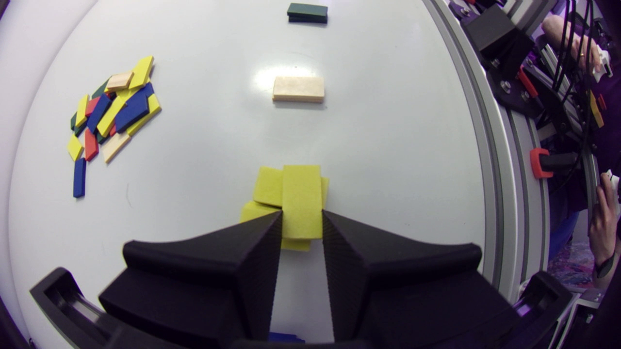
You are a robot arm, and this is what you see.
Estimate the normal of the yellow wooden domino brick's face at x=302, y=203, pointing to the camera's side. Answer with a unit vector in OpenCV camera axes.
x=0.02, y=-0.36, z=-0.93

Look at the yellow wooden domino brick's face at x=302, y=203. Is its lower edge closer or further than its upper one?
closer

